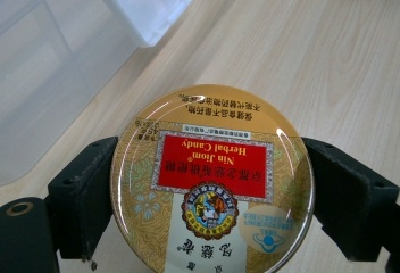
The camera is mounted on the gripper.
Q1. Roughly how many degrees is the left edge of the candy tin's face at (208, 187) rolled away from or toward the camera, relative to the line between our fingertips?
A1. 1° toward

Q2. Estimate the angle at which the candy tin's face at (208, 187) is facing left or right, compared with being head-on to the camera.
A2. 6° right

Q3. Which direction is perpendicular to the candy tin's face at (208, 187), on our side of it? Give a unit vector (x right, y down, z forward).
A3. (0.08, -0.31, -0.95)

